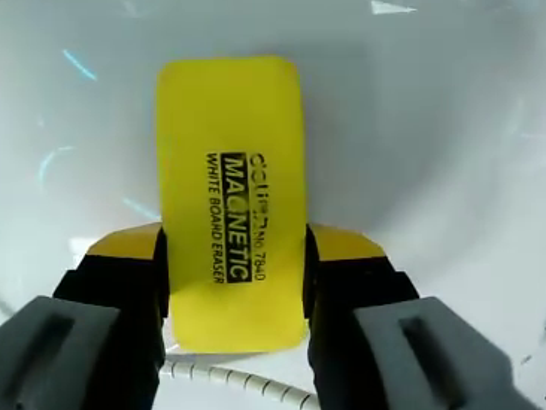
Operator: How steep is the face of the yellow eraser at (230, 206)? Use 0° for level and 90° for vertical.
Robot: 5°
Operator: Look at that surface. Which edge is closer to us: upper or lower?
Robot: The upper edge
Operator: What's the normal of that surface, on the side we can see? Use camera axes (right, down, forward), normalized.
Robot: (0.12, 0.21, -0.97)
